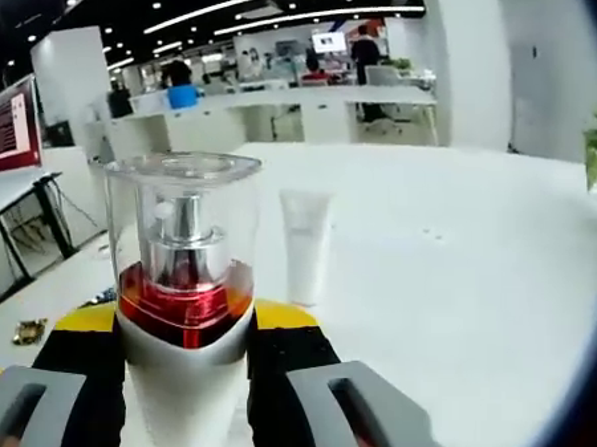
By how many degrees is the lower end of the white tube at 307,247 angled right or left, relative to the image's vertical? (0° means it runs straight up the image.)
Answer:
2 deg left
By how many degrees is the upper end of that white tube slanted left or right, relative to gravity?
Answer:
0 deg
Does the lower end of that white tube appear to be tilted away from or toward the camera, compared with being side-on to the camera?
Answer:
Away from the camera
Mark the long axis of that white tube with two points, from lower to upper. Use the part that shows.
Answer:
303,305 and 307,188
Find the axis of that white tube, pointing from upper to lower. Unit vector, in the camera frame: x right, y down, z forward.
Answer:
x=0.02, y=0.90, z=0.43
